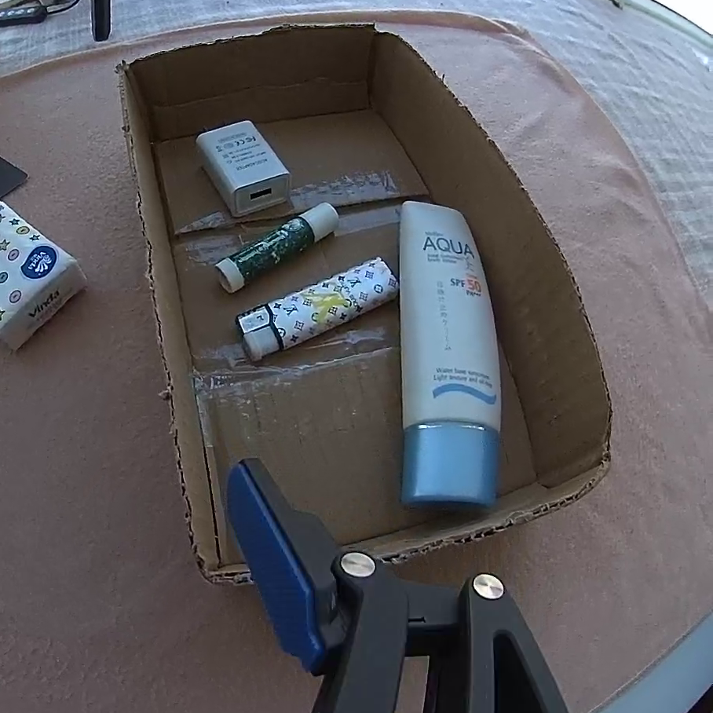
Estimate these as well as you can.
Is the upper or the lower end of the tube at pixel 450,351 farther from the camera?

the upper end

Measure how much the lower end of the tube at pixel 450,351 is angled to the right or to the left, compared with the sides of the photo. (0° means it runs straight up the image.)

3 degrees to the right

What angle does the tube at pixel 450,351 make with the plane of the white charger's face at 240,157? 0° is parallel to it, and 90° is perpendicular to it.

2 degrees

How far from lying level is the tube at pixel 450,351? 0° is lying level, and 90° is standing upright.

1 degree

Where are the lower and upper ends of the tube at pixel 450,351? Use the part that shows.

445,507 and 430,198

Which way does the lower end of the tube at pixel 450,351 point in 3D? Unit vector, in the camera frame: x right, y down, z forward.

x=-0.04, y=0.90, z=-0.43

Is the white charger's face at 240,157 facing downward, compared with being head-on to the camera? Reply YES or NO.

NO

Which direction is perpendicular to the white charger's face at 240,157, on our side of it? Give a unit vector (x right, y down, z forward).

x=0.23, y=-0.38, z=-0.90

